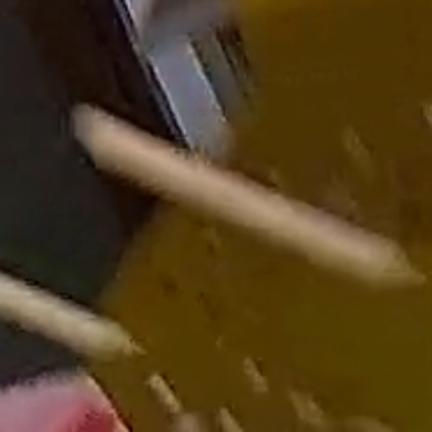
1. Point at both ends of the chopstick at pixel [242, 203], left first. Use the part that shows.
[70, 122] and [418, 280]
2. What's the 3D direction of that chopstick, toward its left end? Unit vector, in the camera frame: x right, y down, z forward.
(-0.91, -0.36, -0.22)
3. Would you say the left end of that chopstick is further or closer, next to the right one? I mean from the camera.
Closer
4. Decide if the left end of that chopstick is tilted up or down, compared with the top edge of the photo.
Up
